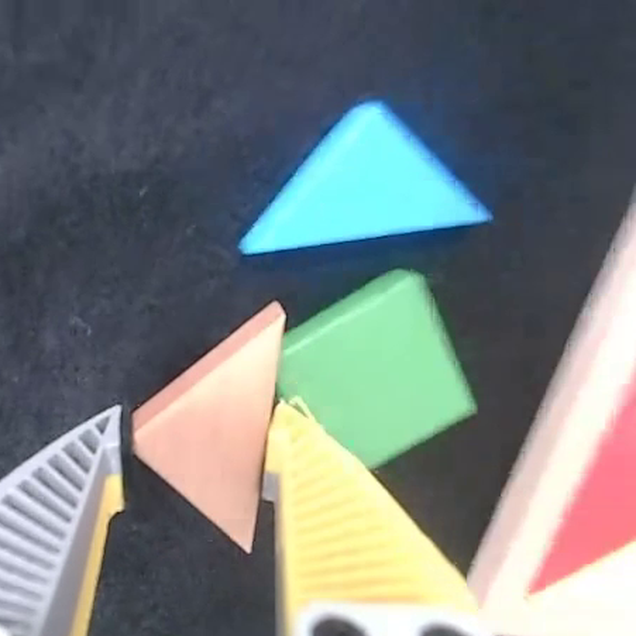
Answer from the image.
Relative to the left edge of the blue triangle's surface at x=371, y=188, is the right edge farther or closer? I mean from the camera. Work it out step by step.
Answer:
Normal (right, down, forward): (0.33, 0.24, -0.91)
Result: farther
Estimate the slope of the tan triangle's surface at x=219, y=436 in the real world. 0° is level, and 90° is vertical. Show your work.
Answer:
Normal (right, down, forward): (0.36, 0.19, -0.91)
Up: (0.30, 0.26, -0.92)
Result: 5°
